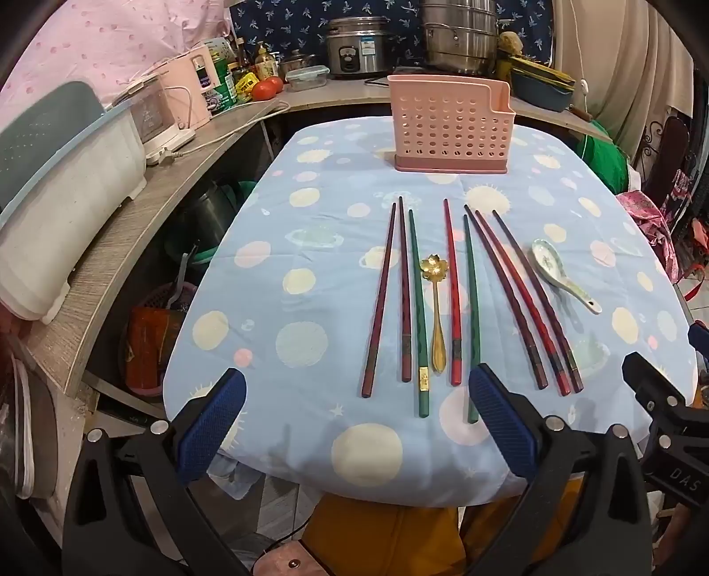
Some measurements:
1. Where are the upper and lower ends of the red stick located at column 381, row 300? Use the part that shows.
column 394, row 202 and column 365, row 397
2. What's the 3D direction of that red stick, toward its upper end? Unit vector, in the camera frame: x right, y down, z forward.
(0.18, -0.80, 0.57)
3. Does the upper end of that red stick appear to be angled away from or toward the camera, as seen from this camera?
away
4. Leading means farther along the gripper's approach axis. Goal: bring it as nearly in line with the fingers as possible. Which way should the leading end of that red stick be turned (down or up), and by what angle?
turn it down by 39°
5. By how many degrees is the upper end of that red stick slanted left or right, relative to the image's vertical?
right by 9°
